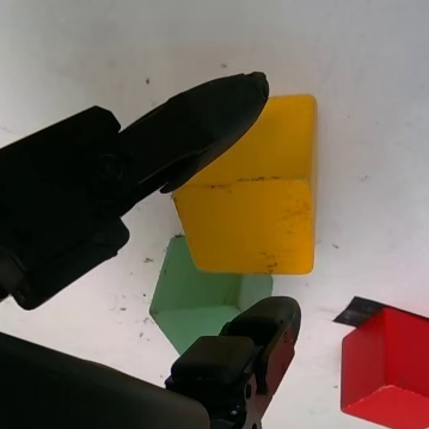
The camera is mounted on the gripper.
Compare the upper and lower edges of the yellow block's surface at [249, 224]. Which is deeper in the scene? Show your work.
Normal (right, down, forward): (-0.22, 0.66, -0.71)
Result: Lower
